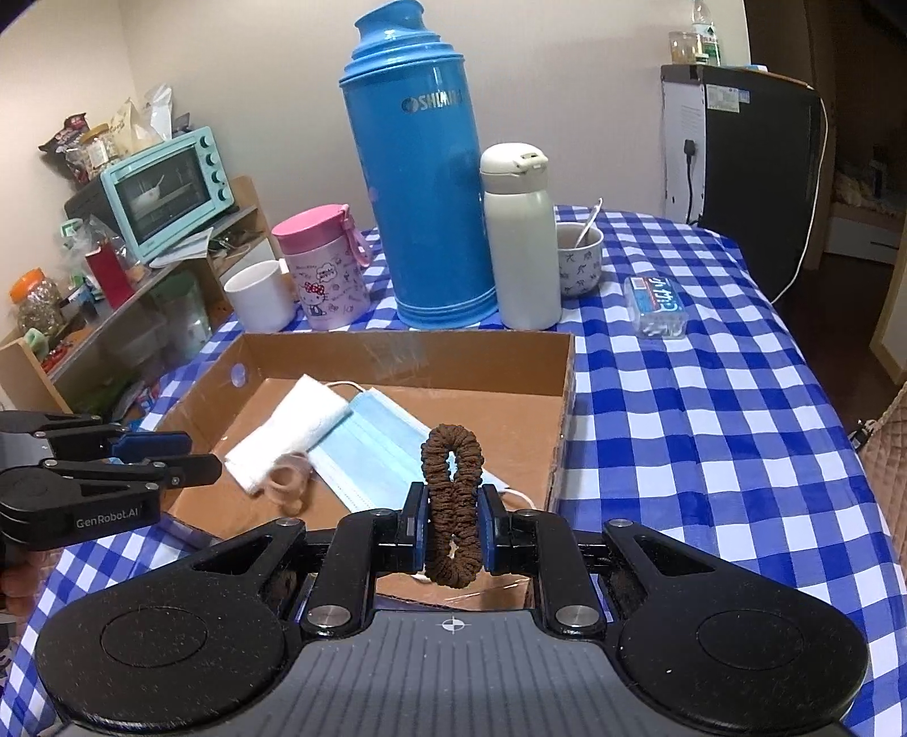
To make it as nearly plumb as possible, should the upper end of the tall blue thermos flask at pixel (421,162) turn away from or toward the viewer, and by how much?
Turn it 2° toward the viewer
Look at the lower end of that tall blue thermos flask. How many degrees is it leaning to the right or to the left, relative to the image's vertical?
12° to the right
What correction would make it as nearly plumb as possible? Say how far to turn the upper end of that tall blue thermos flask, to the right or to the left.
0°
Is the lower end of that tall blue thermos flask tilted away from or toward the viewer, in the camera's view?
Away from the viewer
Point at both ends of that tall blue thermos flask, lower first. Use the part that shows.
(454,328) and (387,2)
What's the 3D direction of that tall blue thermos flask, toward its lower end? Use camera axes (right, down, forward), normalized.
[0.17, 0.80, 0.58]
